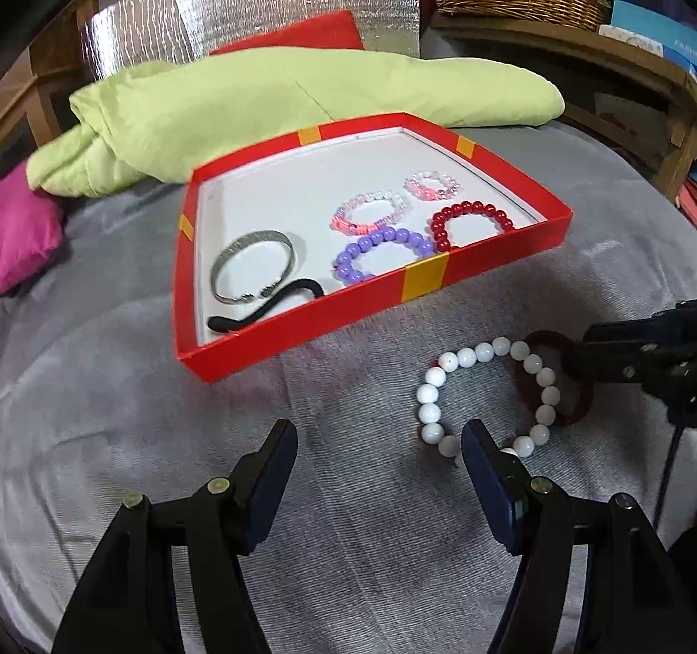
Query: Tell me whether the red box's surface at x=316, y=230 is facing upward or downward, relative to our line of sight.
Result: up
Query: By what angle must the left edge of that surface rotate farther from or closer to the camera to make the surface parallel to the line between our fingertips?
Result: turn it closer to the camera by 4 deg
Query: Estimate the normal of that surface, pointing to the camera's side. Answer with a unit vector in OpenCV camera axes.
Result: (-0.14, -0.58, -0.80)
